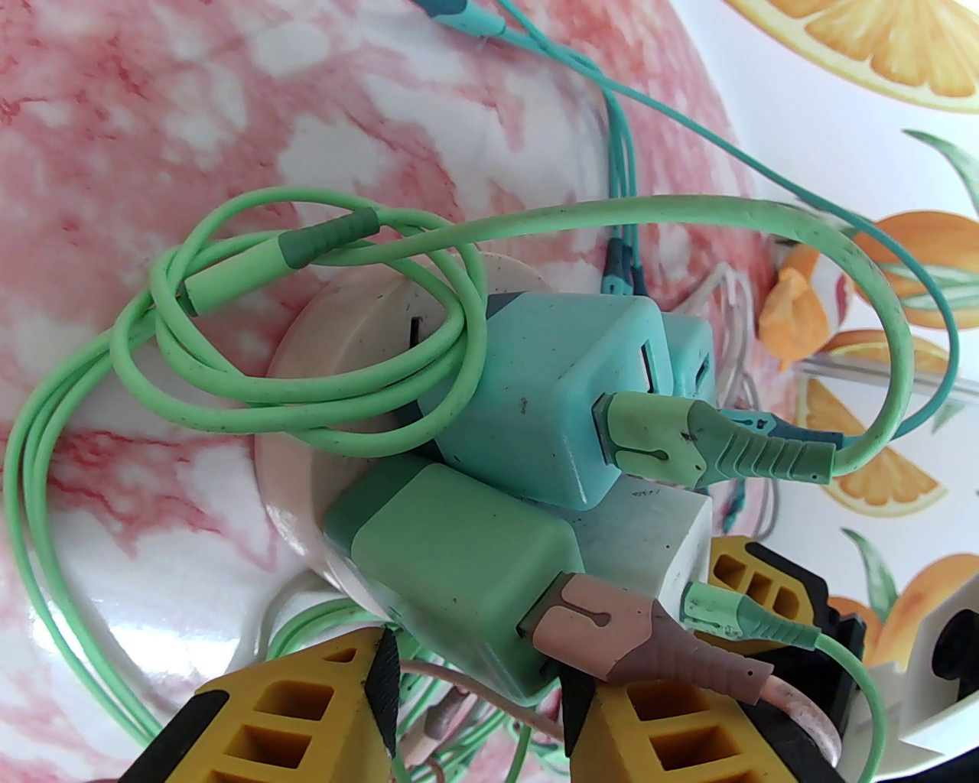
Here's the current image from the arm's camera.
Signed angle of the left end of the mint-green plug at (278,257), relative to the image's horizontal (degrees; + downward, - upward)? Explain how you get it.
Ends: left (182,304); right (377,215)
Result: 25
